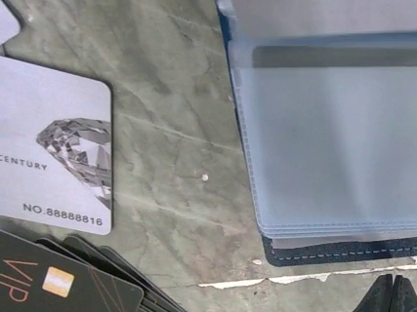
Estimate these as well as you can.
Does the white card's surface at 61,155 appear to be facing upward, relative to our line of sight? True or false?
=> False
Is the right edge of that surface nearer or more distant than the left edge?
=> Nearer
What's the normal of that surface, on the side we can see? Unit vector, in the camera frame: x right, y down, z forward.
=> [-0.35, 0.25, -0.90]
